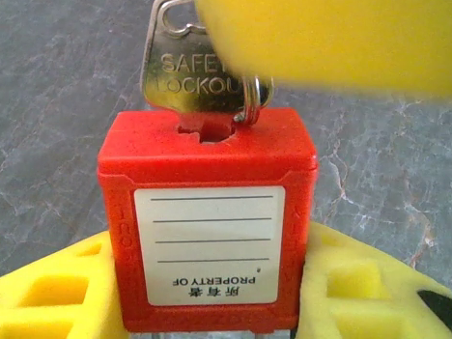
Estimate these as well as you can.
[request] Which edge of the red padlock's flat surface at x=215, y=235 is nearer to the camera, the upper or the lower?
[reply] upper
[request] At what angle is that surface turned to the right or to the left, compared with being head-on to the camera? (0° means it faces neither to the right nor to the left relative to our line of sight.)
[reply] 0 deg
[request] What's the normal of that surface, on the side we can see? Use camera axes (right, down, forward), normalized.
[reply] x=0.03, y=0.49, z=-0.87
